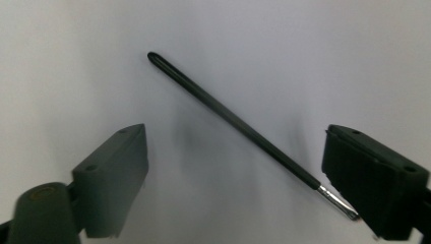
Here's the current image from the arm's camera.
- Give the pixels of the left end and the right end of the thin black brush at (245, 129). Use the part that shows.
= (148, 53) and (358, 218)
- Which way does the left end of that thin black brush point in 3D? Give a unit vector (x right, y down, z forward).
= x=-0.79, y=-0.61, z=-0.12
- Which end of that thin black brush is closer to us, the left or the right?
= Left.
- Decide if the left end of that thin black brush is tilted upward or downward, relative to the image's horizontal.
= Up.
